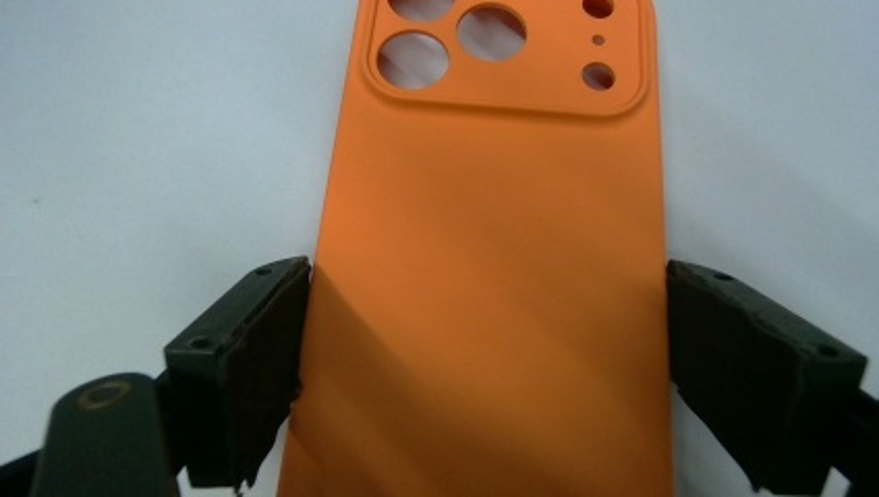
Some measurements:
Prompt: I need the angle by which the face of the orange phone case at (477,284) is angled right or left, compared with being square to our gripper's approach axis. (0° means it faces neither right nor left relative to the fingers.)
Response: 2° left

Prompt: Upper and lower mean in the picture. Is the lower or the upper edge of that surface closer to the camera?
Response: lower

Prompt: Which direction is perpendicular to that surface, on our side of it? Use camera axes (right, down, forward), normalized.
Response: [-0.02, -0.24, -0.97]

